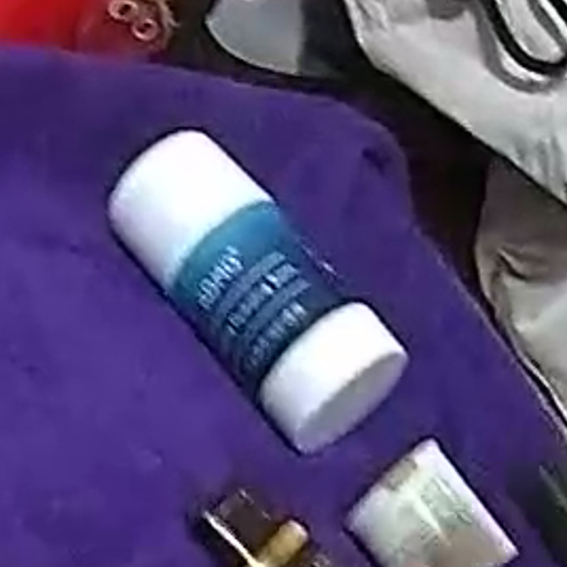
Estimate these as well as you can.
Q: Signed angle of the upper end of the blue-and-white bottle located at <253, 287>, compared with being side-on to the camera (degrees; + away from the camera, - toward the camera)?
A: 19
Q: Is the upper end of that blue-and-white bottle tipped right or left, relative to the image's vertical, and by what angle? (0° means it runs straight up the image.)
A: Left by 37°.
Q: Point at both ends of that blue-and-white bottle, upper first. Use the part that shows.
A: <144, 152> and <355, 427>
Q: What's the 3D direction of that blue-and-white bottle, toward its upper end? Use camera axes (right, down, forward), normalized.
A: [-0.59, -0.74, 0.31]
